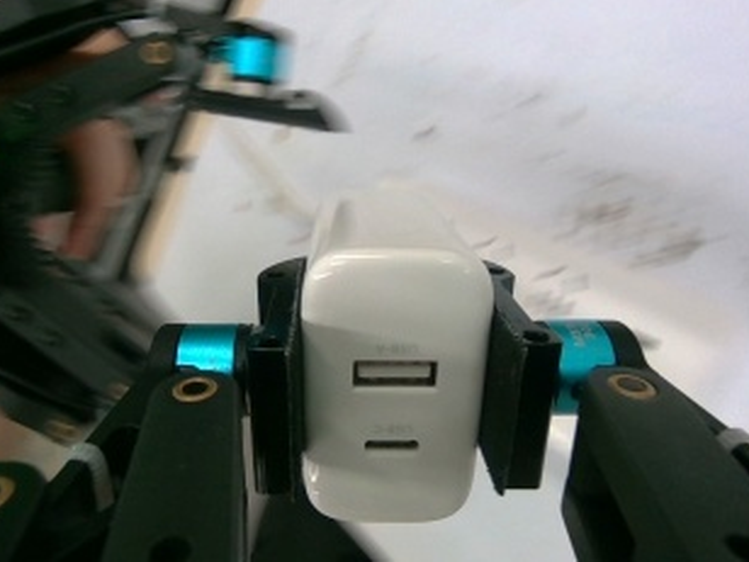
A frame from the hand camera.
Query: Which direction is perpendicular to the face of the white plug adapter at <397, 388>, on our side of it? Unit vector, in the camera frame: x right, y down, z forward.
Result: (0.07, 0.32, -0.94)
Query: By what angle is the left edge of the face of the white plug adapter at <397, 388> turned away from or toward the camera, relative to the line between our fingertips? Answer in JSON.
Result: {"direction": "away", "degrees": 1}
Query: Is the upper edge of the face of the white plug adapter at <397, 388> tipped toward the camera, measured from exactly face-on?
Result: yes
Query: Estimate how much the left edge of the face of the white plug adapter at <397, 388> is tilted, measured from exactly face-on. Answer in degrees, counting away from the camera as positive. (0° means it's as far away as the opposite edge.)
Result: -7
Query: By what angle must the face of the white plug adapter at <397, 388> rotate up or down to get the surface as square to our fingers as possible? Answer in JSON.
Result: {"turn": "none", "degrees": 0}
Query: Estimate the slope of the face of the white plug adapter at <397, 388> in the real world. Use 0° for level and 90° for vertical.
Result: 52°
